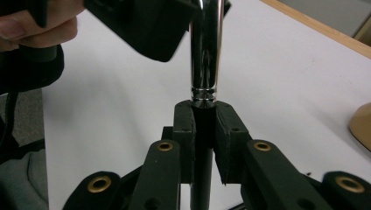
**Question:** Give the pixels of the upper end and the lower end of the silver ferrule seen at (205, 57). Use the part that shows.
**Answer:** (207, 0) and (202, 107)

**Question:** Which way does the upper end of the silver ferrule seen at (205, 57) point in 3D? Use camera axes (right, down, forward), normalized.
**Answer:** x=0.00, y=-0.87, z=-0.50

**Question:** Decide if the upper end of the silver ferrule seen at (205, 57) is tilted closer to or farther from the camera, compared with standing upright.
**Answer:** farther

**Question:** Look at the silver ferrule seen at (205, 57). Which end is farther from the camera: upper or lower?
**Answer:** lower

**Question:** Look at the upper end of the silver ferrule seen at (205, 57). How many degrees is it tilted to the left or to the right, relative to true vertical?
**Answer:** left by 6 deg

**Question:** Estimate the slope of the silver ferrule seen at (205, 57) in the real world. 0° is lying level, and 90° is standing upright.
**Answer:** 71 deg

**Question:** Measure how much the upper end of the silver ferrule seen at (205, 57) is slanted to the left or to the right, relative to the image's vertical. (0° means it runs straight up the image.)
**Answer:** right by 3 deg

